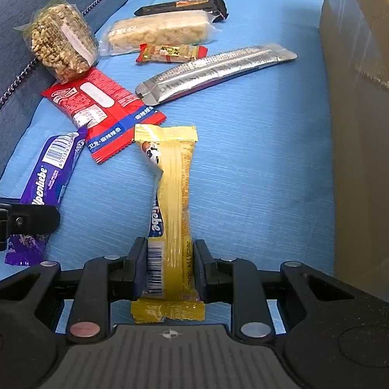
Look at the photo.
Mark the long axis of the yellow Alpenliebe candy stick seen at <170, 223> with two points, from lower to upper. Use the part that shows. <169, 321> and <172, 123>
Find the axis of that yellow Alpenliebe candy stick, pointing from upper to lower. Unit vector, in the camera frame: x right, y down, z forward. x=0.02, y=0.94, z=-0.34
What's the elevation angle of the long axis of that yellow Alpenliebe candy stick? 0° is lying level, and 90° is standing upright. 8 deg
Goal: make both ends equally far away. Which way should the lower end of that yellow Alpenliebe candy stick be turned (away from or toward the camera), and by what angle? Turn it 16 deg away from the camera
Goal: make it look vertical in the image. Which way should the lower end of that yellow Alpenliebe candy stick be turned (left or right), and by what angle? Turn it 1 deg right
